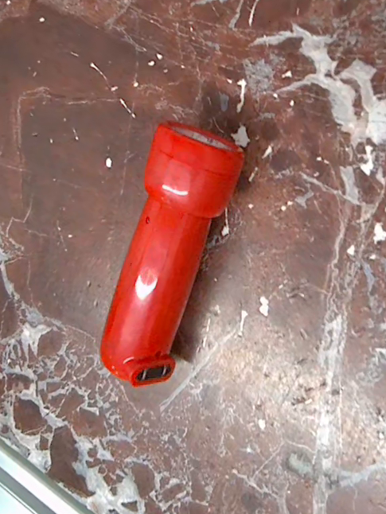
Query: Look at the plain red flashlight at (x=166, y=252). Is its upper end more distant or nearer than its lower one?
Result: nearer
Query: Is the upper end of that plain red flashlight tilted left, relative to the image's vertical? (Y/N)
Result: N
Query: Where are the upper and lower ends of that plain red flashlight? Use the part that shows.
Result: (x=202, y=130) and (x=126, y=383)
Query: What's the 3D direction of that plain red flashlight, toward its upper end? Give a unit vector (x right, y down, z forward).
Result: x=0.30, y=-0.88, z=-0.37
